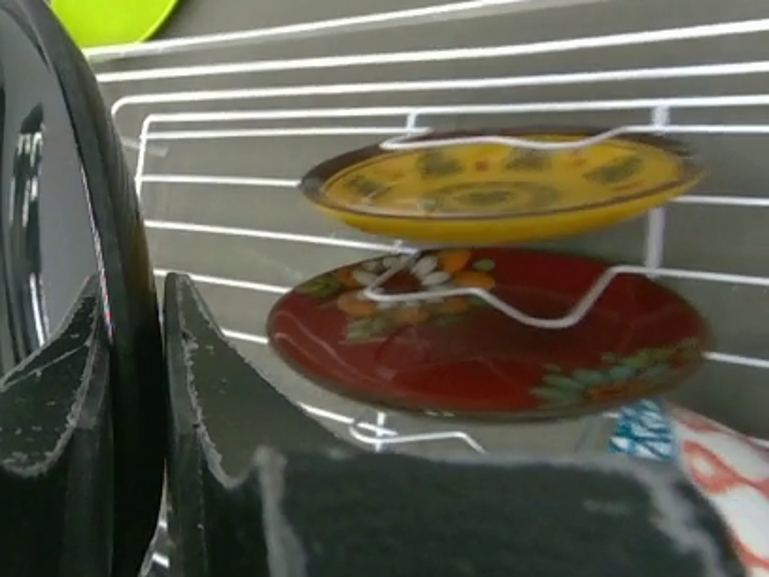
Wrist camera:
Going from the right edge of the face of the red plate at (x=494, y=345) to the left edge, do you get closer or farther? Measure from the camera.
farther

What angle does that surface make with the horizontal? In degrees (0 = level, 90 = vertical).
61°

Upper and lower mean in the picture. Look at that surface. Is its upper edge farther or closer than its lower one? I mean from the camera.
farther

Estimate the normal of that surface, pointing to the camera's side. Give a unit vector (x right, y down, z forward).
(-0.13, -0.91, -0.40)

